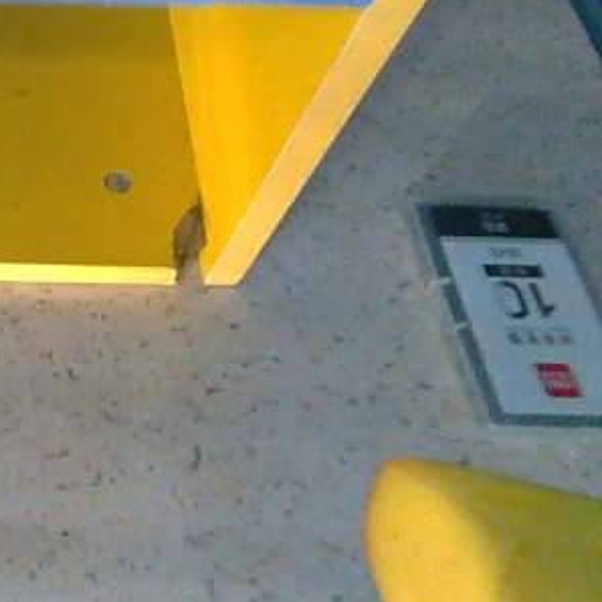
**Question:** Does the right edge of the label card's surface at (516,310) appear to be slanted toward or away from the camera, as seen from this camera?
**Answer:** Away.

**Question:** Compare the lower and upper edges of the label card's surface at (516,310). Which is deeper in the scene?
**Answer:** Upper.

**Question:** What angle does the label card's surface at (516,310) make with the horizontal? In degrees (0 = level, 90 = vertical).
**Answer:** 4 degrees.

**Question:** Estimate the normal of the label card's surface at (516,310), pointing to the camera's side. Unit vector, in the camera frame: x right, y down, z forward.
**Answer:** [0.29, -0.47, -0.84]

